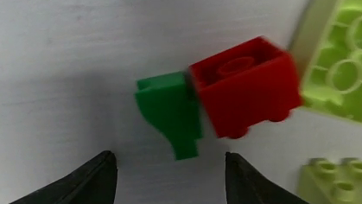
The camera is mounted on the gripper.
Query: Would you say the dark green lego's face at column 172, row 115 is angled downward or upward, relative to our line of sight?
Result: down
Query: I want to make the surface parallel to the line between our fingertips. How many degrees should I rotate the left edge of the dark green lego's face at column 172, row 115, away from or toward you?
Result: turn it 5 deg away from me
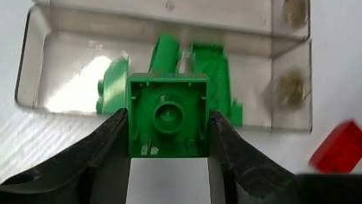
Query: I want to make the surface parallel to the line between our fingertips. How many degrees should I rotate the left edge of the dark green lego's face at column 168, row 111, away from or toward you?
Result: turn it 5 deg away from me
